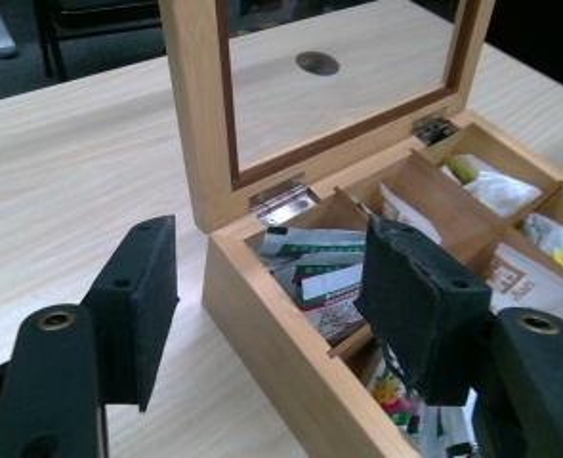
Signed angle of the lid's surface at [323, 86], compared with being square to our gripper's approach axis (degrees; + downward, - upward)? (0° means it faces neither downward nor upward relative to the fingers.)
3
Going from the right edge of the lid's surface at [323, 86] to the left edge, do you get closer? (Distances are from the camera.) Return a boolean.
True
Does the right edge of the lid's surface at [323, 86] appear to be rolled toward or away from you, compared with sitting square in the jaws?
Away
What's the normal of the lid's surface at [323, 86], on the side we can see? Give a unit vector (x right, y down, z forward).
[0.63, 0.29, -0.72]
